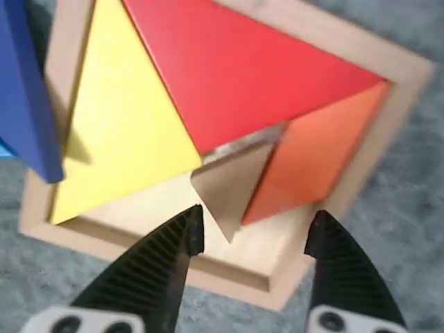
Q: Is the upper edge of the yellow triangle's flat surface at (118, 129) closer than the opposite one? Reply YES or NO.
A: YES
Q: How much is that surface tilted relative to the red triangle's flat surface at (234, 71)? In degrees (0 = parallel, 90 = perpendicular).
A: 2°
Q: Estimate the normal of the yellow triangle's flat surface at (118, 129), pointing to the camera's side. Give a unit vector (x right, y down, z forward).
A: [-0.04, 0.43, -0.90]
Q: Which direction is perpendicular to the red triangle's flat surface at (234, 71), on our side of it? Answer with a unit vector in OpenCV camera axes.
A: [-0.03, 0.46, -0.89]
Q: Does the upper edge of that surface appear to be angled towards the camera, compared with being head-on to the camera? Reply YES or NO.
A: YES
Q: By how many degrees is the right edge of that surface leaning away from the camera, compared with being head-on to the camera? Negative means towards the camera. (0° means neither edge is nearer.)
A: 0
